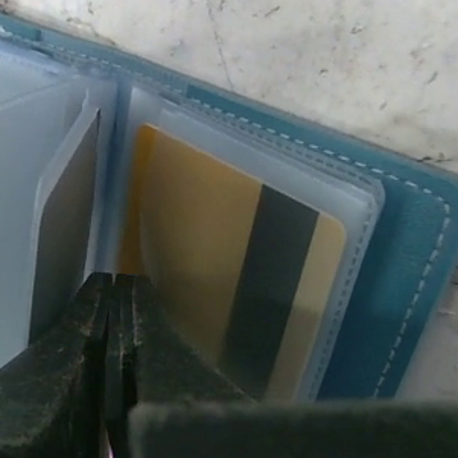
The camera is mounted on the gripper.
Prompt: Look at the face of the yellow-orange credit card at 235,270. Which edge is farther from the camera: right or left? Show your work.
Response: Normal (right, down, forward): (-0.58, 0.23, -0.78)
Result: the left edge

